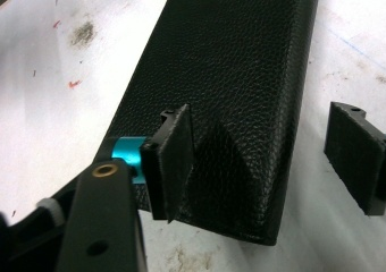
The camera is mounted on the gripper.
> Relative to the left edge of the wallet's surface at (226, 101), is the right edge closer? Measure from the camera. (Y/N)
Y
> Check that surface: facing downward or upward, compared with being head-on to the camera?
up
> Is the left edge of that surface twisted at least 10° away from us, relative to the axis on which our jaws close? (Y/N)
Y
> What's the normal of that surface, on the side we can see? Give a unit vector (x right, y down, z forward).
(-0.49, -0.36, -0.79)
